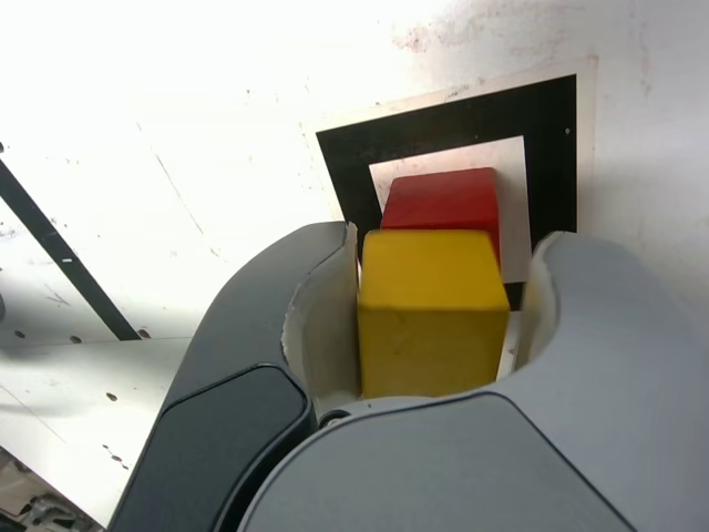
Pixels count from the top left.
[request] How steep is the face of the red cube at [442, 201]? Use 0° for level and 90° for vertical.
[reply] 88°
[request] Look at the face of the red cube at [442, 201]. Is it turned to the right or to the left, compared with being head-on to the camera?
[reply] left
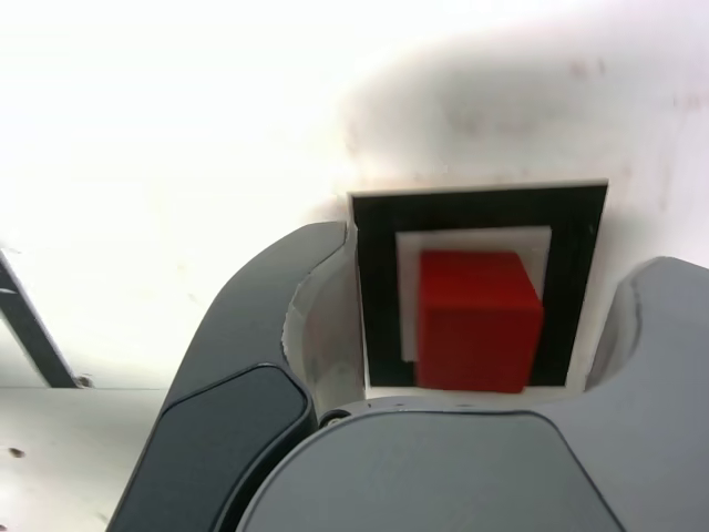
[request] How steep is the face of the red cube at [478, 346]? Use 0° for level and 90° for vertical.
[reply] 1°
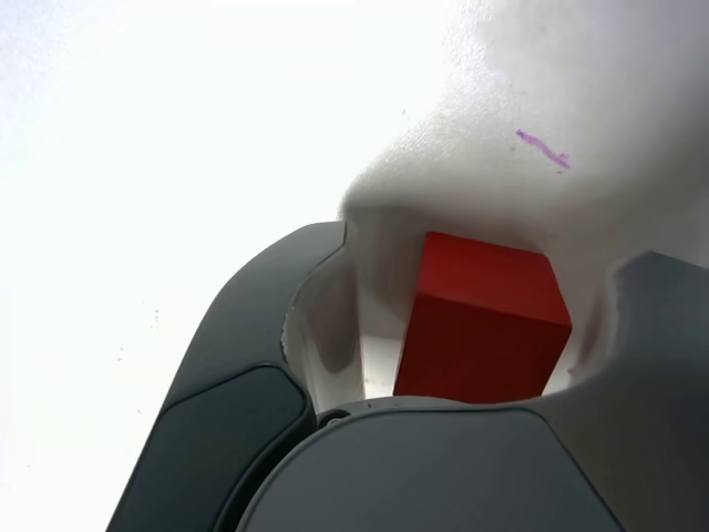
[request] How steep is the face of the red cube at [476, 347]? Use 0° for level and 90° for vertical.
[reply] 6°
